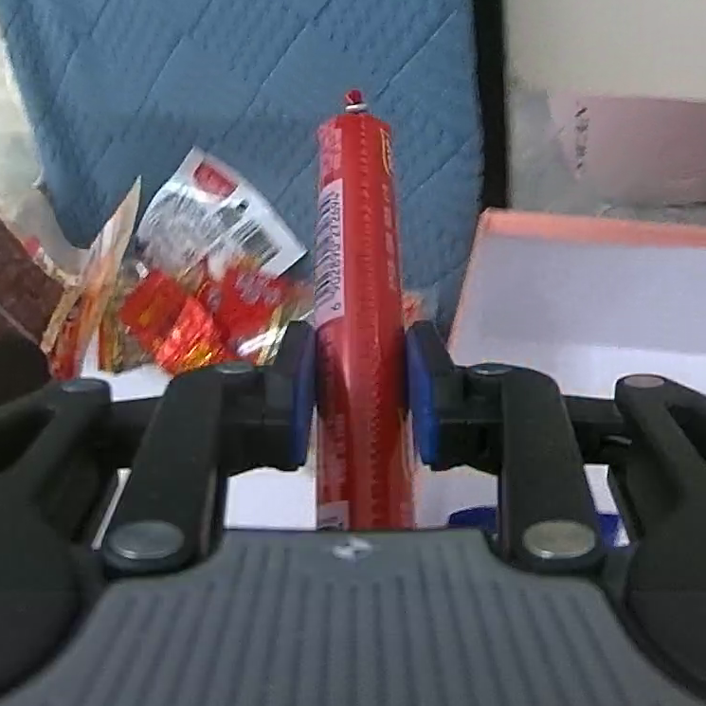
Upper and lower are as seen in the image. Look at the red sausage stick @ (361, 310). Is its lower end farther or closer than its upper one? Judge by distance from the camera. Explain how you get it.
Ends: lower (369, 529); upper (353, 89)
Axis, upper to lower (right, down, forward): (0.02, 0.88, -0.48)
Result: Closer.
